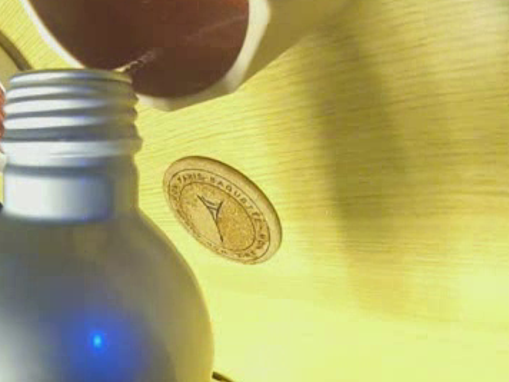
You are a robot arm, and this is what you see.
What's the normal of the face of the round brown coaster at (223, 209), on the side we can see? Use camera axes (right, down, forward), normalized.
(-0.45, 0.55, -0.70)
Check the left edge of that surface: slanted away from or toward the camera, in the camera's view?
away from the camera
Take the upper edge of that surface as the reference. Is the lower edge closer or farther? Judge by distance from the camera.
farther
